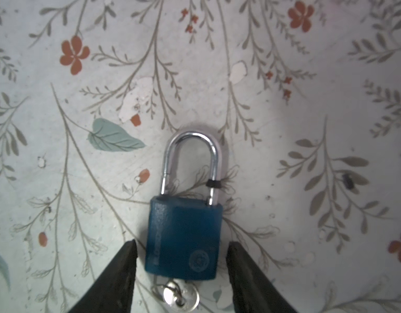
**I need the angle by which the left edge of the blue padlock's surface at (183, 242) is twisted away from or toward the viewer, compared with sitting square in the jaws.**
3 deg away from the viewer.

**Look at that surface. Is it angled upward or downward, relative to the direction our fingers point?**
Upward.

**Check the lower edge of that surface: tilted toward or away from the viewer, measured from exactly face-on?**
Away from the viewer.

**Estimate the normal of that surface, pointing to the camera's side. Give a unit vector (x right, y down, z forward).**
[0.05, 0.08, -1.00]

